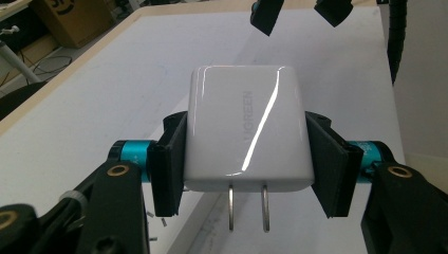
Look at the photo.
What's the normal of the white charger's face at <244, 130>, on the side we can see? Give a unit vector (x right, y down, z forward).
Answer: x=-0.04, y=-0.42, z=-0.91
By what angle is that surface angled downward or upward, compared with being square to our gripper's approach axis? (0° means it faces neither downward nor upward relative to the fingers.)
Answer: Upward by 42 degrees
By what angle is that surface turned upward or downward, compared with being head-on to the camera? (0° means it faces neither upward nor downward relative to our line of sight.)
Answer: Upward by 24 degrees
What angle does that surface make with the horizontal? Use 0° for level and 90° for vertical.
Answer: 19 degrees
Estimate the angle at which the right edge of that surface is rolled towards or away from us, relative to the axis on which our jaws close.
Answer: Towards us by 2 degrees
